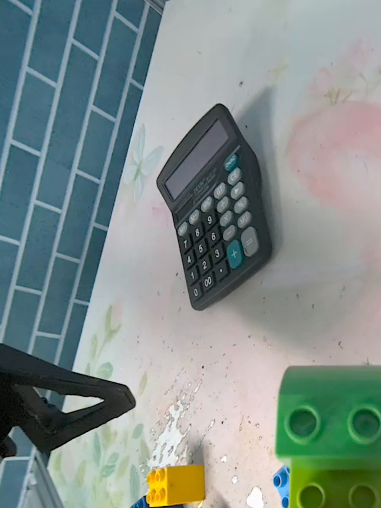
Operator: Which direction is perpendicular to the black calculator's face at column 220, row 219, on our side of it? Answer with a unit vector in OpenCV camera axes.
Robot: (-0.81, -0.18, -0.56)
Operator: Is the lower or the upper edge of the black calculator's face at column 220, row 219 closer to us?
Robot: lower
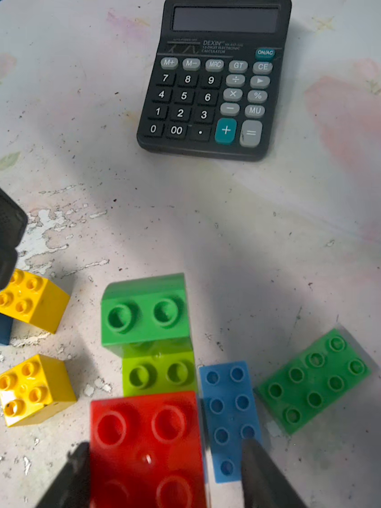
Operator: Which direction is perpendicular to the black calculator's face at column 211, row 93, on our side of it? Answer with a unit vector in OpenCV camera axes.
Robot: (-0.05, -0.28, -0.96)
